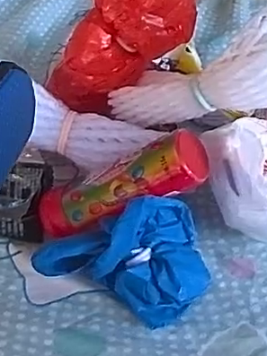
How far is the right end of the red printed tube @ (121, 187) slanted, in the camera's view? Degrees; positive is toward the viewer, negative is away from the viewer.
30
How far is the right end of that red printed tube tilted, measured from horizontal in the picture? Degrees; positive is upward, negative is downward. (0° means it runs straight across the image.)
25
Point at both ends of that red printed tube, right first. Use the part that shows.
(203, 147) and (38, 224)
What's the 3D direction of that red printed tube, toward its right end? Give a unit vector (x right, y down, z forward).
(0.79, -0.40, -0.47)
